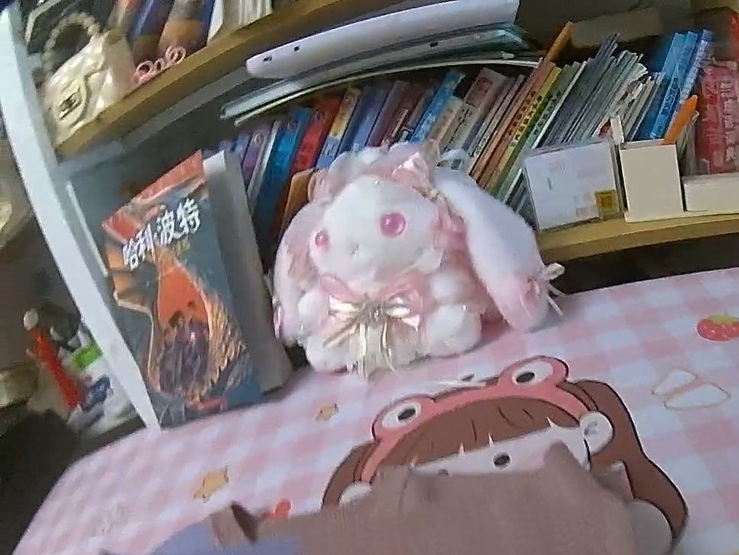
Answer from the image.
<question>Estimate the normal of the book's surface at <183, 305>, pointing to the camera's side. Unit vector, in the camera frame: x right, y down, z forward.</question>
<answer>x=-0.48, y=0.16, z=-0.86</answer>
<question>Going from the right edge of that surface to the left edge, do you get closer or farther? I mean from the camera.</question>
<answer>farther</answer>
